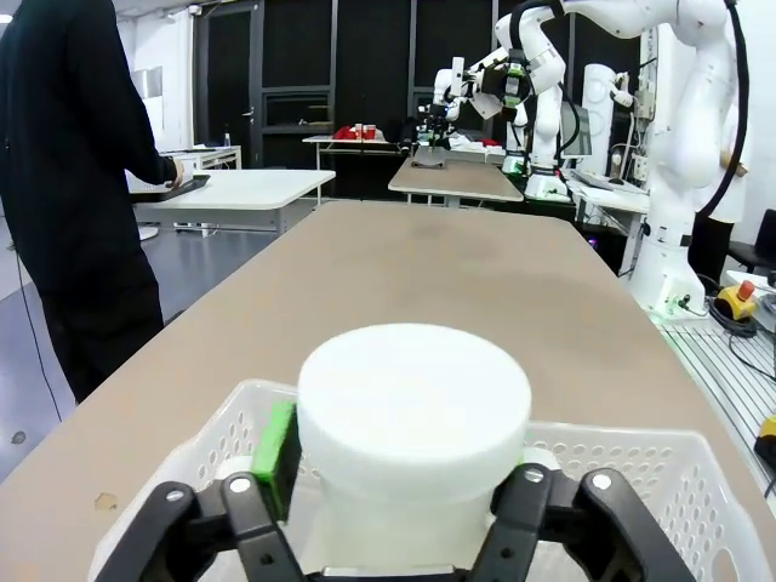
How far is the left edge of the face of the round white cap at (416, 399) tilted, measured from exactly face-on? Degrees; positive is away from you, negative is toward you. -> -3
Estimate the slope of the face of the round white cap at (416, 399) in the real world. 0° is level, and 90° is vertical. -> 2°
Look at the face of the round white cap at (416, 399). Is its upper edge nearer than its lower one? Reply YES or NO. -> NO
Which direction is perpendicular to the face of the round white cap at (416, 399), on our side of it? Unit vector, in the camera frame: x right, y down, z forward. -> x=0.00, y=-0.91, z=-0.42
